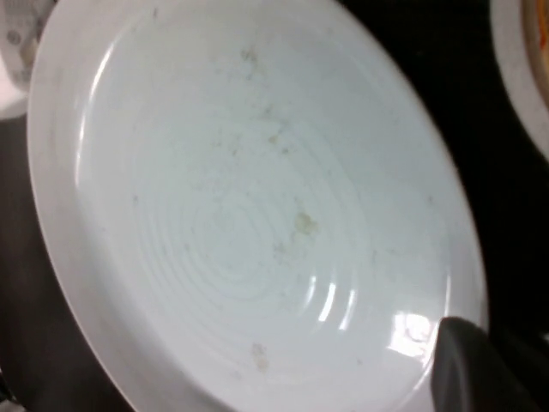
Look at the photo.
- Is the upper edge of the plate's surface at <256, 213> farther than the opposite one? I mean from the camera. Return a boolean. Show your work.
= Normal (right, down, forward): [-0.62, 0.31, -0.72]
Result: False
